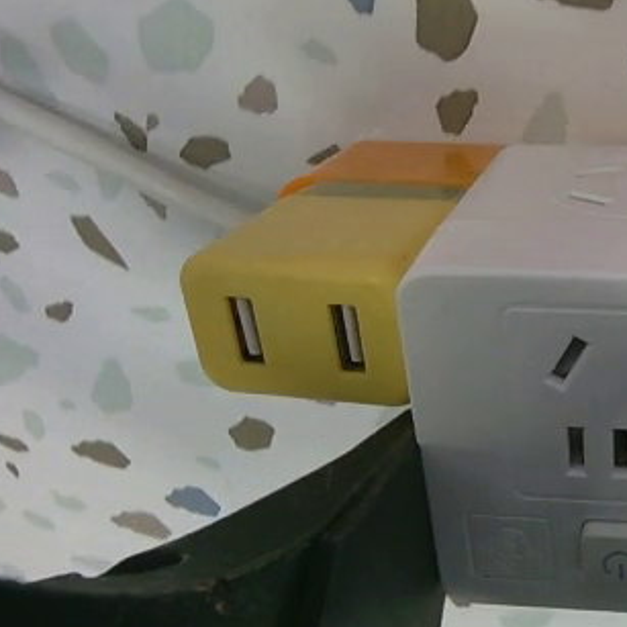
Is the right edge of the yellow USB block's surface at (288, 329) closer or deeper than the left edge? Closer
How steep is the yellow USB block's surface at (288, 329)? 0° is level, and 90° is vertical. 5°
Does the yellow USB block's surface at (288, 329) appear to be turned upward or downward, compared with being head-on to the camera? Downward
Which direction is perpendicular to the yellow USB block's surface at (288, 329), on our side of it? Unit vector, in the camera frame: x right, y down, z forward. [-0.48, 0.42, -0.77]
